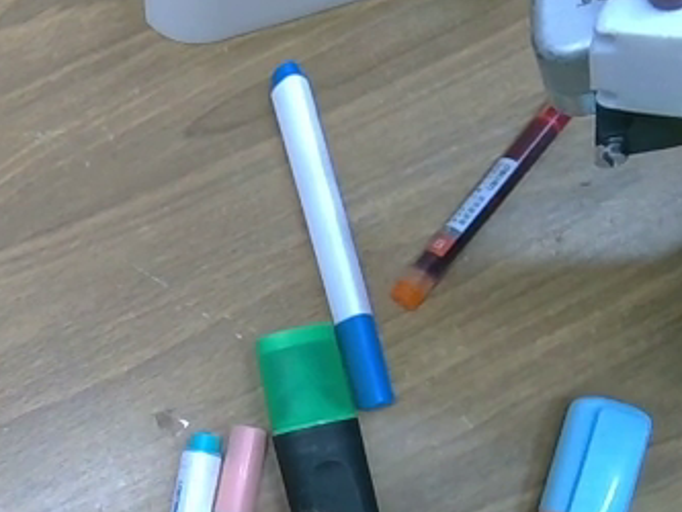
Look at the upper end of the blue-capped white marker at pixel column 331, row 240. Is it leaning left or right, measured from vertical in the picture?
left
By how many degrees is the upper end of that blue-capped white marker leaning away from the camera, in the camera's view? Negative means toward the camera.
18
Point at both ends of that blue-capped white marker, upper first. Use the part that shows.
column 282, row 64 and column 377, row 408
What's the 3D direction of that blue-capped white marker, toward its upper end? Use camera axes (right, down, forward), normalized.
x=-0.27, y=-0.92, z=0.28
